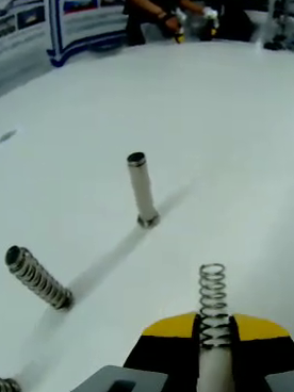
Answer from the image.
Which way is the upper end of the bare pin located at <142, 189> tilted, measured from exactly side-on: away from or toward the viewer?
toward

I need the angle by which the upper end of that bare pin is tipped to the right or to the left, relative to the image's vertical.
13° left

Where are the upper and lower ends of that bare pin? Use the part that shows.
<134, 152> and <151, 226>

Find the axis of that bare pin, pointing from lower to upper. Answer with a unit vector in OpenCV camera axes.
[-0.15, -0.70, -0.70]

